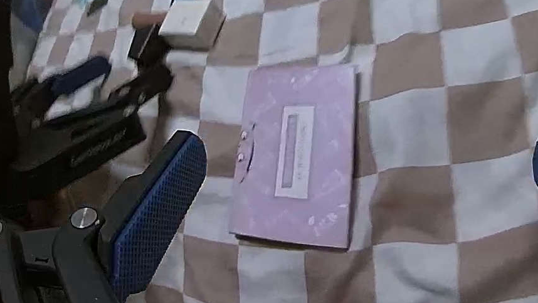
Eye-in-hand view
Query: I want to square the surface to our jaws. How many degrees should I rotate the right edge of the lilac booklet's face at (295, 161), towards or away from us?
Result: turn it 15° away from us
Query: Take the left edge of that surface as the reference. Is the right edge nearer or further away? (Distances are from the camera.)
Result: nearer
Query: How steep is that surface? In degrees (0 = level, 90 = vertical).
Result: 1°
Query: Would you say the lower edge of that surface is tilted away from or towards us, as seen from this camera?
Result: towards us
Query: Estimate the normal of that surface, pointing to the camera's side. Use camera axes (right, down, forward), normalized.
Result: (-0.49, -0.19, -0.85)
